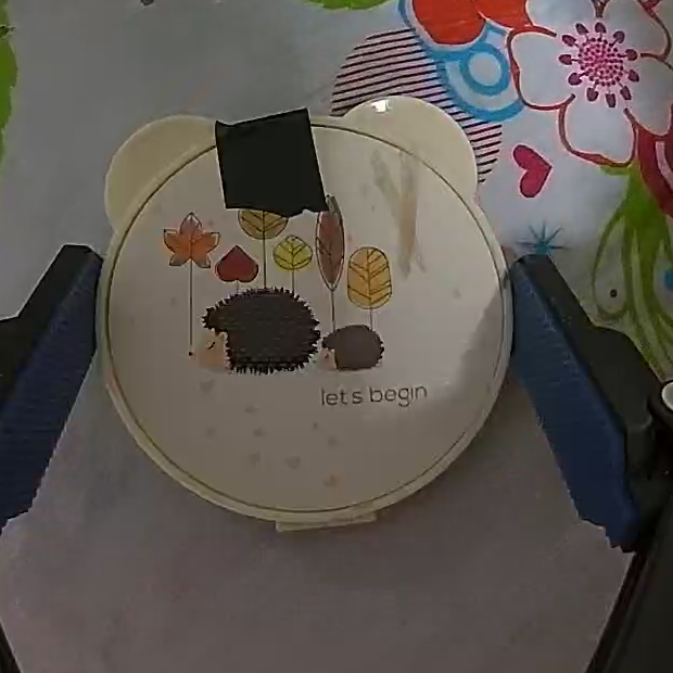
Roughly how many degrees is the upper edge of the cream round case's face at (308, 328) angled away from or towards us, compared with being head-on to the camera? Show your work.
Normal (right, down, forward): x=0.07, y=0.00, z=-1.00
Result: 0 deg
